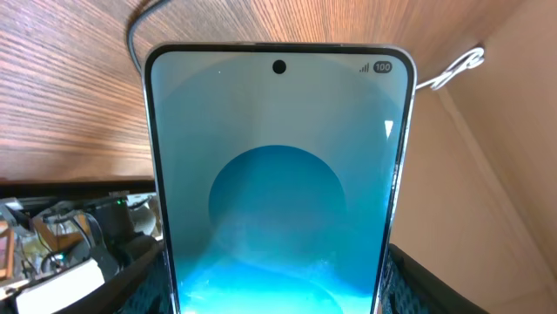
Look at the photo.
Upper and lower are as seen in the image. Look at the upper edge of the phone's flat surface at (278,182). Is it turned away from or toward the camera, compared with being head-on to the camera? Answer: toward the camera
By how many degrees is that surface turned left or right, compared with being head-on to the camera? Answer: 1 deg left
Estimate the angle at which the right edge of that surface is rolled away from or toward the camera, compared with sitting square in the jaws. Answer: 1 deg toward the camera
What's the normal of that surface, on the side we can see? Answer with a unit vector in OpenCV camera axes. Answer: [-0.02, 0.29, -0.96]
